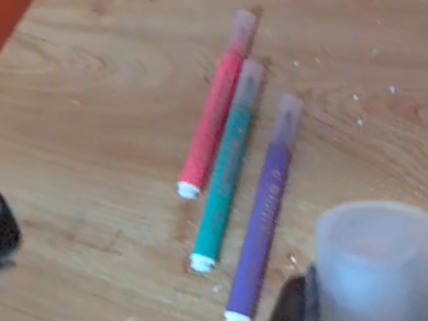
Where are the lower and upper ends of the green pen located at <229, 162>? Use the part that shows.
<201, 273> and <254, 61>
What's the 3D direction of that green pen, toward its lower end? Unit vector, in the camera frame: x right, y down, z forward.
[-0.23, 0.89, -0.39]
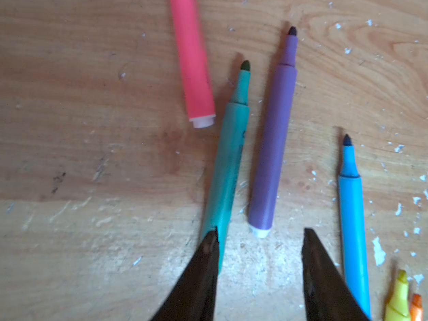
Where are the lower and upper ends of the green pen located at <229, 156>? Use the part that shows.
<208, 269> and <247, 60>
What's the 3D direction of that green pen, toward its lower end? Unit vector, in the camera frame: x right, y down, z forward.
[-0.18, 0.97, 0.17]
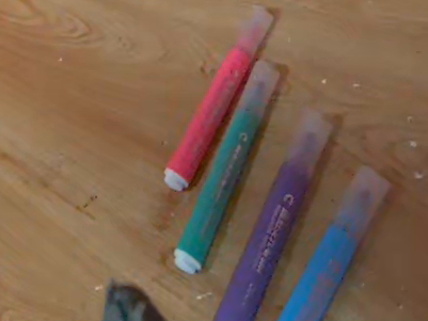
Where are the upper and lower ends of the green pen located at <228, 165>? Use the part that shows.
<271, 63> and <184, 270>
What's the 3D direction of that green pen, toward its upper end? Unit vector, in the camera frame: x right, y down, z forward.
[0.40, -0.82, 0.41]
